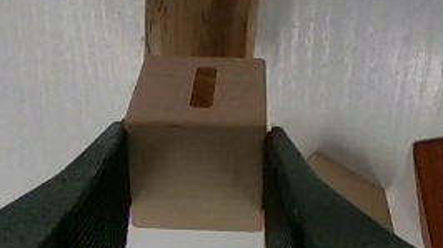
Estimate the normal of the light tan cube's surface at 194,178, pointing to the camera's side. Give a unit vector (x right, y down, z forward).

(-0.06, 0.52, -0.85)

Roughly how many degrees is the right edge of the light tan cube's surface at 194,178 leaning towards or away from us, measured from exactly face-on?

Towards us by 7 deg.

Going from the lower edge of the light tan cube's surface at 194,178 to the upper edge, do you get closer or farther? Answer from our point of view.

Closer.

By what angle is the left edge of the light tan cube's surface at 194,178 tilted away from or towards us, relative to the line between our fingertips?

Away from us by 3 deg.

